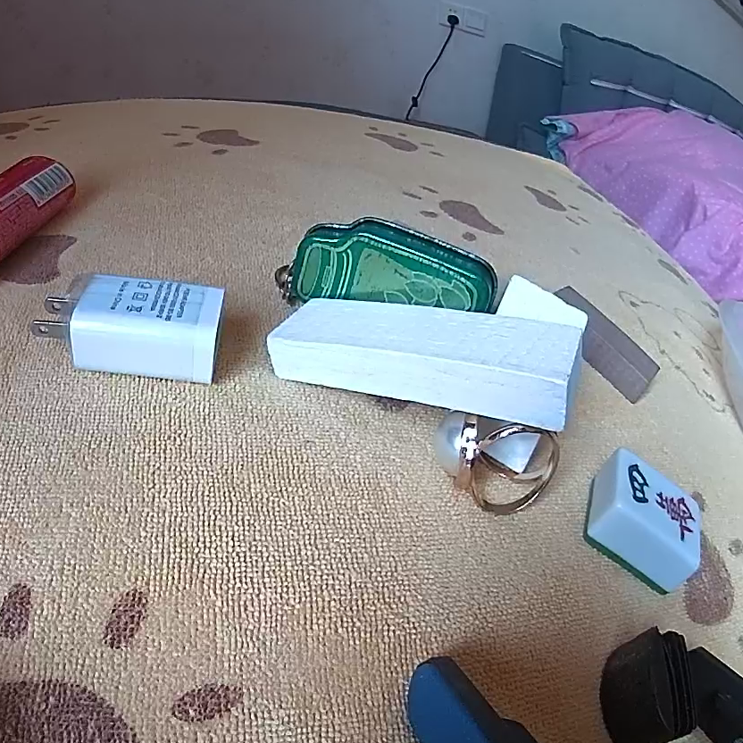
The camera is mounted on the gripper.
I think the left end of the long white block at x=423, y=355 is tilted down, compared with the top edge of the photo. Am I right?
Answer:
no
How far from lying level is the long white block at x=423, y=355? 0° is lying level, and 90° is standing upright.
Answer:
22 degrees
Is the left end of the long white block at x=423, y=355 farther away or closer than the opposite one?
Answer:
farther away
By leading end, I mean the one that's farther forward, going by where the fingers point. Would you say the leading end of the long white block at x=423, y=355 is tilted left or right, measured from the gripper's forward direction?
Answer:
left
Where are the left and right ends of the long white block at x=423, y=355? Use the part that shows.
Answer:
x=267, y=334 and x=575, y=386
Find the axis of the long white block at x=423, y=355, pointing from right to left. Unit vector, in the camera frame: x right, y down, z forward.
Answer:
[-0.90, -0.14, 0.41]
